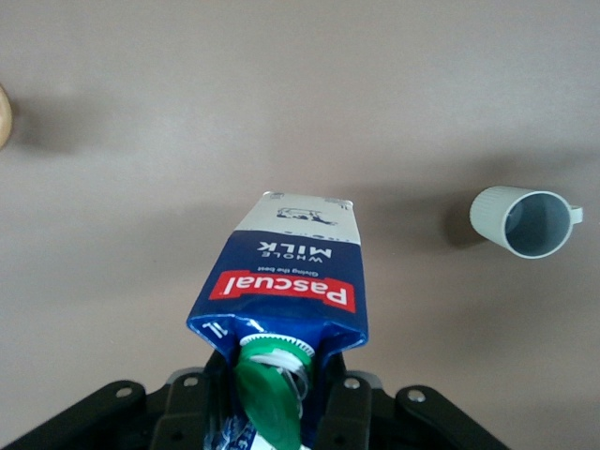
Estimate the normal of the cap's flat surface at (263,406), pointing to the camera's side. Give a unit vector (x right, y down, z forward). (-0.53, 0.24, -0.81)
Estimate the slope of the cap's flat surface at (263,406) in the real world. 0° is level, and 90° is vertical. 31°.
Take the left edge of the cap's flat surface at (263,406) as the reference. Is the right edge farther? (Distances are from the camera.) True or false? False.
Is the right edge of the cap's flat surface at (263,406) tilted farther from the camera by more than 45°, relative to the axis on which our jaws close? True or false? False.
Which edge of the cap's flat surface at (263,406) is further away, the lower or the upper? Lower.
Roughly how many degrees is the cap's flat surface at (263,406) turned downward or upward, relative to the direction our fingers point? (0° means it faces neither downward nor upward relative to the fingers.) Down by 11°.
